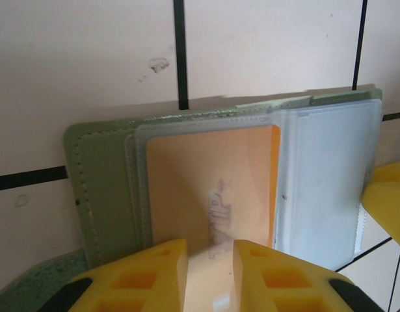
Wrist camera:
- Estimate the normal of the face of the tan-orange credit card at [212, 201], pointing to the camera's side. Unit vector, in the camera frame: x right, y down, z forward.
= (0.44, 0.22, -0.87)
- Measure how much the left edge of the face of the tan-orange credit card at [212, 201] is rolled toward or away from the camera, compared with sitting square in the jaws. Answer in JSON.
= {"direction": "toward", "degrees": 28}
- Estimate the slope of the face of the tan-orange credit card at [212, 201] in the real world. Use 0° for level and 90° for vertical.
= 2 deg.
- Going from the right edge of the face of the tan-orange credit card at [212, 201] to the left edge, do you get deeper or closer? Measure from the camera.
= Closer.
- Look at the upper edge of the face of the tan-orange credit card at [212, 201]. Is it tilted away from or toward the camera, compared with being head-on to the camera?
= Toward.
